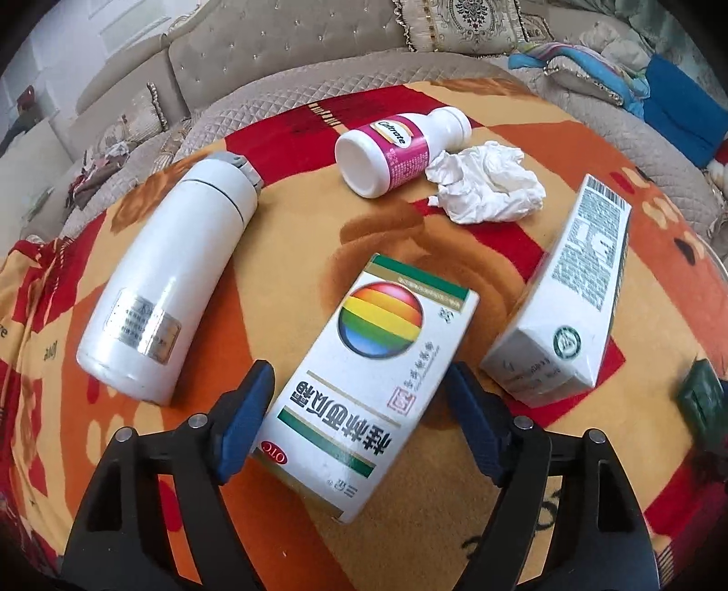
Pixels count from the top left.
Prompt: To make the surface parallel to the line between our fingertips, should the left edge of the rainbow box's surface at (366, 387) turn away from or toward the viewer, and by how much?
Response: Turn it 9 degrees toward the viewer

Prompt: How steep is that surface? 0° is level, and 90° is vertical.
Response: 1 degree

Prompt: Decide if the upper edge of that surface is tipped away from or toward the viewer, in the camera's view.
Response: Away from the viewer

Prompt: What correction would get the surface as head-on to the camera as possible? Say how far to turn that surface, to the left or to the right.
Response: Turn it 7 degrees to the right

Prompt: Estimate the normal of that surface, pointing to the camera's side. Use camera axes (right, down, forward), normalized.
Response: [-0.13, -0.50, -0.85]

